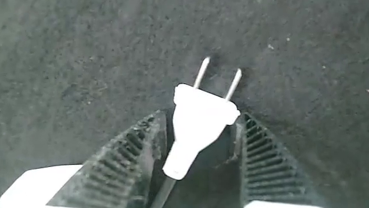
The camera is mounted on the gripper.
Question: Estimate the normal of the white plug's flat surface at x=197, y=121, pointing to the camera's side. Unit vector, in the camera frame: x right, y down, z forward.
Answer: [-0.02, 0.18, -0.98]

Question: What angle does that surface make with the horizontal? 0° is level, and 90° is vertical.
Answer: 10°.

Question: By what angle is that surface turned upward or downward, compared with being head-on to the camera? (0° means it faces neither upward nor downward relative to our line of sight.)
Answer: Downward by 14°.

